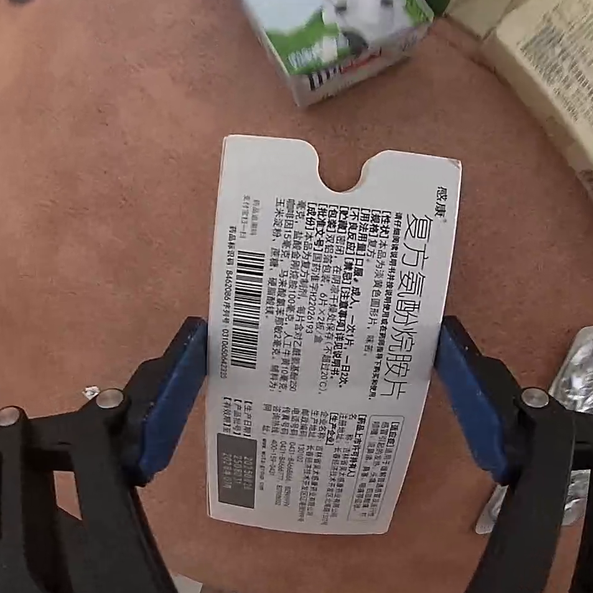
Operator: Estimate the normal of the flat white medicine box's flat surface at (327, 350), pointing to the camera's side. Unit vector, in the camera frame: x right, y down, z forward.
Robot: [-0.10, 0.22, -0.97]
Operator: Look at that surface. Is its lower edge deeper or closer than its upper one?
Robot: deeper
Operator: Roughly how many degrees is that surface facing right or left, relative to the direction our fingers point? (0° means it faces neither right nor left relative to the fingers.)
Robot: left by 2 degrees
